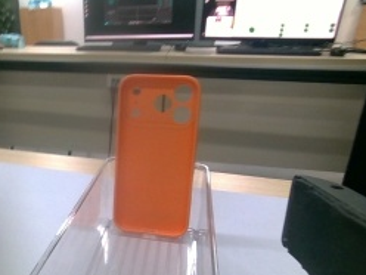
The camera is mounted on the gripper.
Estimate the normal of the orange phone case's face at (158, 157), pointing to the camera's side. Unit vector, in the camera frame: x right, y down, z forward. x=-0.01, y=0.06, z=-1.00
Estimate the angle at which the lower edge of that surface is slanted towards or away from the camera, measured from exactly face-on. away from the camera by 7 degrees
